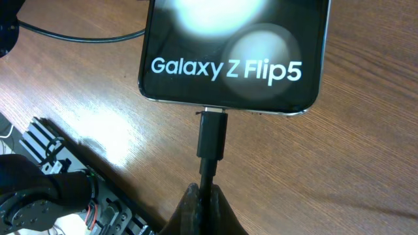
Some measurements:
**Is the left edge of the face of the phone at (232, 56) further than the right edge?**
Yep.

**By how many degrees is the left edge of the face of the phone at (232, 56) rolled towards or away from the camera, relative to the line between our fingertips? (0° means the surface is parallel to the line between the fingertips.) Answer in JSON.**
{"direction": "away", "degrees": 15}

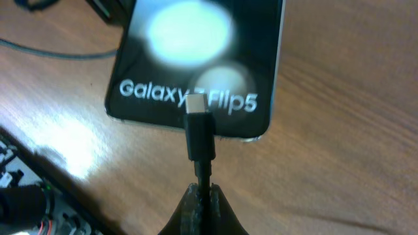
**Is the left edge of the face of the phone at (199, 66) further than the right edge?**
Yep.

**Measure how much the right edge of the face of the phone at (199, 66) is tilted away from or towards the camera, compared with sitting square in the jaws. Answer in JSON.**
{"direction": "towards", "degrees": 6}

